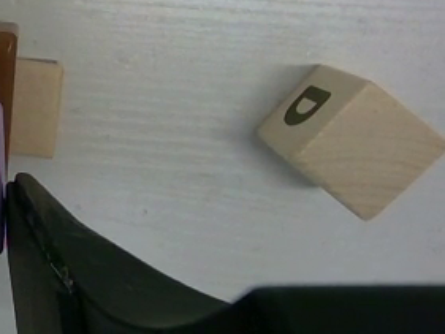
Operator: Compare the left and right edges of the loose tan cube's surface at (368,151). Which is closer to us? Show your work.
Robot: Normal (right, down, forward): [0.28, 0.30, -0.91]
Result: The left edge
